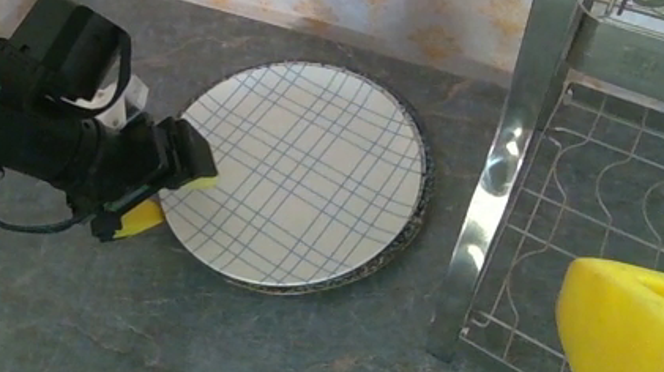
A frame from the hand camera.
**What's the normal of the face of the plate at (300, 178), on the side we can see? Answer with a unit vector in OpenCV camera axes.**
x=-0.03, y=-0.53, z=-0.84

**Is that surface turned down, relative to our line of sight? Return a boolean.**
false

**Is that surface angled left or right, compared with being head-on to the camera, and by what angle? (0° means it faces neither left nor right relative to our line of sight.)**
left by 5 deg

